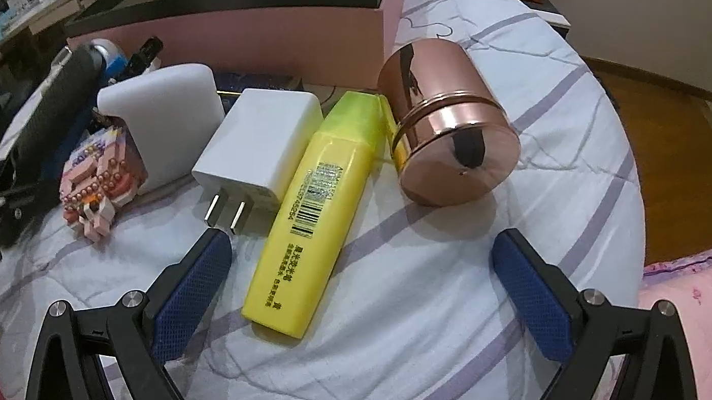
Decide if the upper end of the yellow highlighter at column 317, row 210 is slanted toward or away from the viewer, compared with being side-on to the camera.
away
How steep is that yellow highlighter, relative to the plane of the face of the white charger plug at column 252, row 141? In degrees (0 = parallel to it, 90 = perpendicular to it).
4°
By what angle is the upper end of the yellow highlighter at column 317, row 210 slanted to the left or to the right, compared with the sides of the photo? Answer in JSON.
{"direction": "right", "degrees": 22}
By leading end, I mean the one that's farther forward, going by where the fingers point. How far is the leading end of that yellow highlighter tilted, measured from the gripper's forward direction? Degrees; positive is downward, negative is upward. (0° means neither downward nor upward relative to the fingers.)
-41
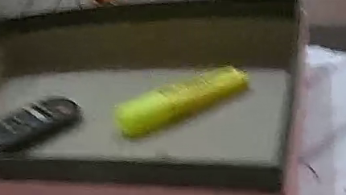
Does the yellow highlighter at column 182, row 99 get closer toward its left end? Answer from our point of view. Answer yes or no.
yes
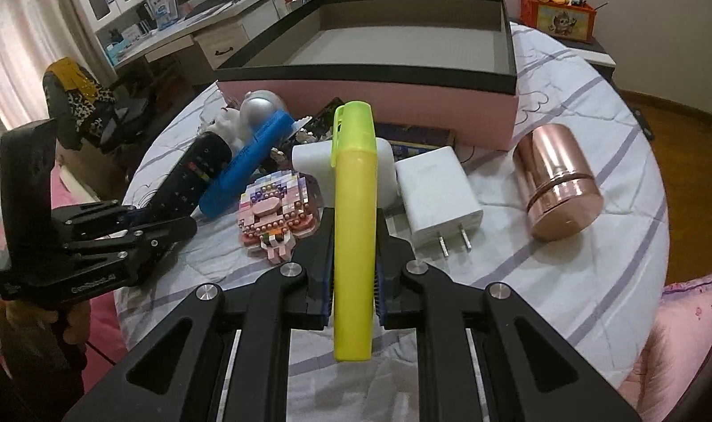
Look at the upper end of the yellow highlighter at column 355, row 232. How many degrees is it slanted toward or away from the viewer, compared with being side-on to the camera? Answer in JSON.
{"direction": "away", "degrees": 6}
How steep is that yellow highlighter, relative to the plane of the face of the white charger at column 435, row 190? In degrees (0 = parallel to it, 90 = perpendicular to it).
21°
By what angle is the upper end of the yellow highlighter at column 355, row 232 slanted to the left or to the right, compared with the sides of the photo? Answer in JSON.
{"direction": "right", "degrees": 2}
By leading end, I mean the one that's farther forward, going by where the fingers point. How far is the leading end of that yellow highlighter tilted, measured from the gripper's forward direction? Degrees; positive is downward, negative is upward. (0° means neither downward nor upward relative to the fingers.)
-53
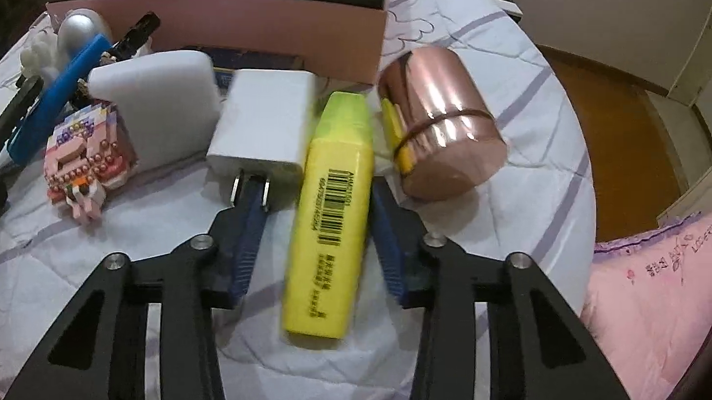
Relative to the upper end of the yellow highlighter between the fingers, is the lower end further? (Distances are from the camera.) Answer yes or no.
no
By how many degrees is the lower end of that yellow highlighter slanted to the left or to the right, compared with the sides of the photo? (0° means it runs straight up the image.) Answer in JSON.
{"direction": "left", "degrees": 8}
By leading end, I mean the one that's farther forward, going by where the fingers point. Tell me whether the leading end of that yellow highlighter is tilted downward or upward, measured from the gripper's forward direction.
up
